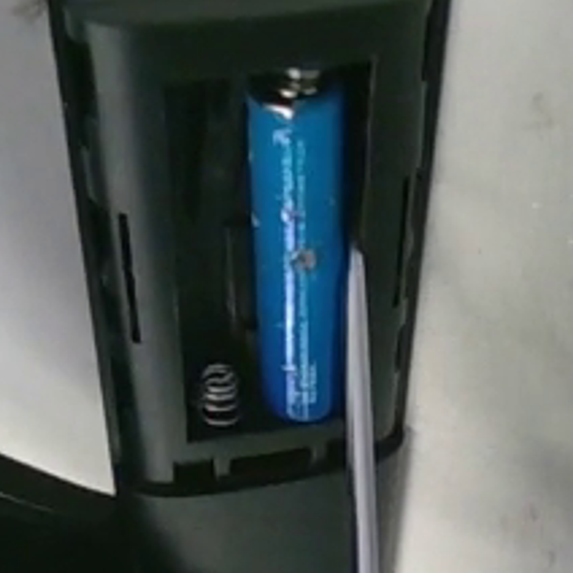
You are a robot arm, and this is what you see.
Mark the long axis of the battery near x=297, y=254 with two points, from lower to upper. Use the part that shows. x=301, y=422 and x=292, y=71
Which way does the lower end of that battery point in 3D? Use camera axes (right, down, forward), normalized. x=0.02, y=0.82, z=0.57
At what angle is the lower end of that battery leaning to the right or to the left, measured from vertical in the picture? to the right by 1 degree
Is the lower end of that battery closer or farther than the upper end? farther
